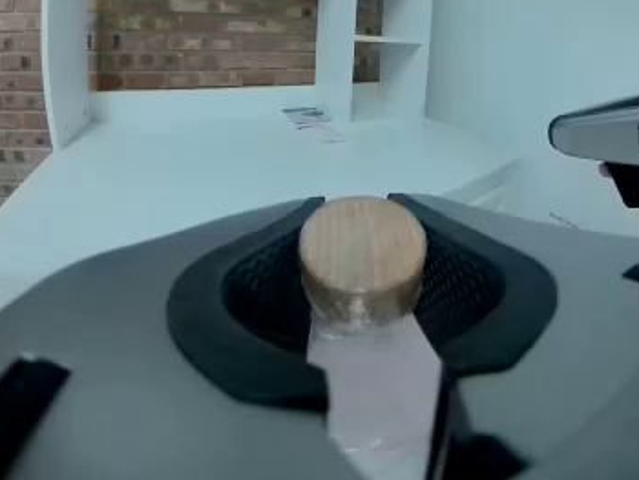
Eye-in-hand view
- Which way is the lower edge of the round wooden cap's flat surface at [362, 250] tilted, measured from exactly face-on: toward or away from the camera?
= toward the camera
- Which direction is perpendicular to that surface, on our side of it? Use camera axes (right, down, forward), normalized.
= (-0.08, -0.33, -0.94)
